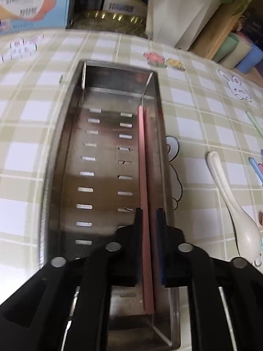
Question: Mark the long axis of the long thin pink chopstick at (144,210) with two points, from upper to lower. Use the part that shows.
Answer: (140,105) and (150,314)

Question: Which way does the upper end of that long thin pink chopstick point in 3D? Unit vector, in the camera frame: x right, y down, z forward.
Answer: (-0.01, -0.93, 0.37)

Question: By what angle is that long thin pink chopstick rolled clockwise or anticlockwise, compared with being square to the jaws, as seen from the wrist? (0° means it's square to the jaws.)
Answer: anticlockwise by 4°

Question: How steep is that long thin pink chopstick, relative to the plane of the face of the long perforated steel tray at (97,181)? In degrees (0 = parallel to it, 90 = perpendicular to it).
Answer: 1°

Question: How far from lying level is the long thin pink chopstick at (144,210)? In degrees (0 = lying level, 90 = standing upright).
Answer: 1°

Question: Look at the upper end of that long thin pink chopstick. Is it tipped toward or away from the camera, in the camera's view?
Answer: away

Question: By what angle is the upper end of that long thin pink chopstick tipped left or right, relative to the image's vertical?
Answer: left by 3°

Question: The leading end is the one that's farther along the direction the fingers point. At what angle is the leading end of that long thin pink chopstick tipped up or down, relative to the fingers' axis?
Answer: up by 51°

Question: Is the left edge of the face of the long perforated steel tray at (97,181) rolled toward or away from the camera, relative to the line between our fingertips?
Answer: toward

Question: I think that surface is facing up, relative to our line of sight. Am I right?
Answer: yes

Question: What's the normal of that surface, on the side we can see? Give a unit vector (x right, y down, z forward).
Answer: (0.21, -0.37, -0.90)

